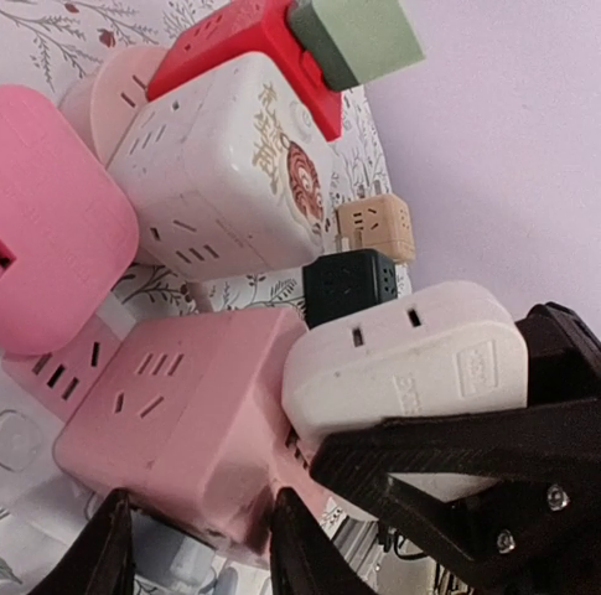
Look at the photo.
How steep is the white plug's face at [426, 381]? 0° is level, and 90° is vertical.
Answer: 69°.
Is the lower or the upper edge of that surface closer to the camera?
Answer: The upper edge.
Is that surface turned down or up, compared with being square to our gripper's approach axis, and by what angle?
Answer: 3° down.
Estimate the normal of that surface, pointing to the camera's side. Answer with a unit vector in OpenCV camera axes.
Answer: [-0.02, 0.47, -0.88]
